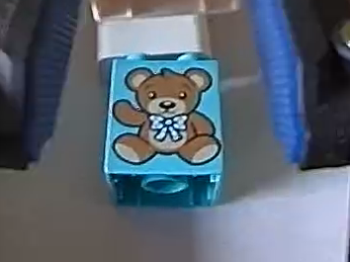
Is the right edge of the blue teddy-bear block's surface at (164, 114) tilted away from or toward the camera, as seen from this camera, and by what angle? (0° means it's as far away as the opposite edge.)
0 degrees
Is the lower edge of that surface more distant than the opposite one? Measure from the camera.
no
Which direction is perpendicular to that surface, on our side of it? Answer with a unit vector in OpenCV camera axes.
x=0.01, y=-0.43, z=-0.90
